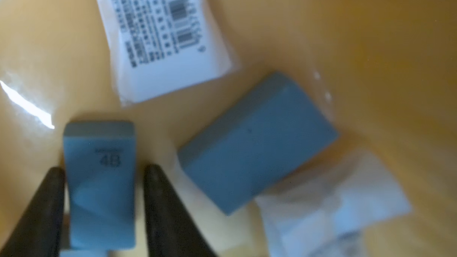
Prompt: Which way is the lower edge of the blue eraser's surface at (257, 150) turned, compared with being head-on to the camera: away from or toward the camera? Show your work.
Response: Normal (right, down, forward): [0.36, 0.50, -0.79]
Result: away from the camera

